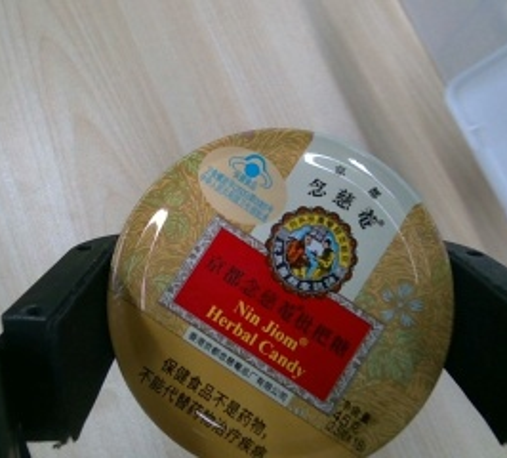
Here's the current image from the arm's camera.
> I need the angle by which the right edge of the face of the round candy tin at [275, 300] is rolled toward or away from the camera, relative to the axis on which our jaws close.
2° toward
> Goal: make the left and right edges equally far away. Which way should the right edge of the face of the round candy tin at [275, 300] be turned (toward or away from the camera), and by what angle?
turn it 4° toward the camera
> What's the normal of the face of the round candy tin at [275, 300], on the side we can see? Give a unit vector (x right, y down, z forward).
x=0.02, y=-0.01, z=-1.00
